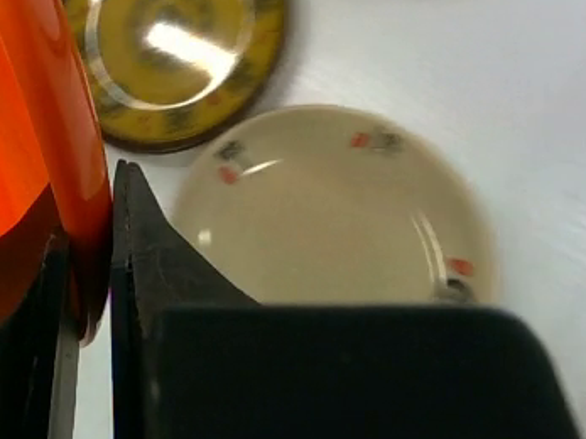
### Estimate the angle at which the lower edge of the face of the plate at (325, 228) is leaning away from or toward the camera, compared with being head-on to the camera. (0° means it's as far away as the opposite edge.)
1 degree away

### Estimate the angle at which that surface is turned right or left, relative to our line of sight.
10 degrees left

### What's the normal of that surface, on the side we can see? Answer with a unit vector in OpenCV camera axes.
x=-0.21, y=0.01, z=-0.98

